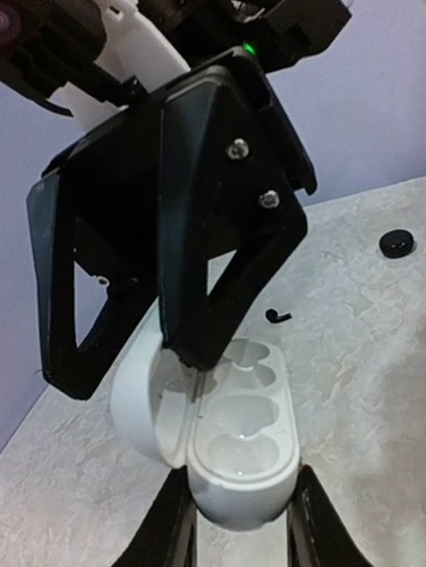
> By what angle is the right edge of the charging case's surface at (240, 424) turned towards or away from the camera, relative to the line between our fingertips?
0°
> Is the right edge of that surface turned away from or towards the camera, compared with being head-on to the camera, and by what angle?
0°
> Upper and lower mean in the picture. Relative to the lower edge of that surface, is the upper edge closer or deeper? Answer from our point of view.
deeper
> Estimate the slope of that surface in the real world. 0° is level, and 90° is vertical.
24°
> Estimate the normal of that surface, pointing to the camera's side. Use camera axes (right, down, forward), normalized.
x=-0.03, y=-0.87, z=-0.49
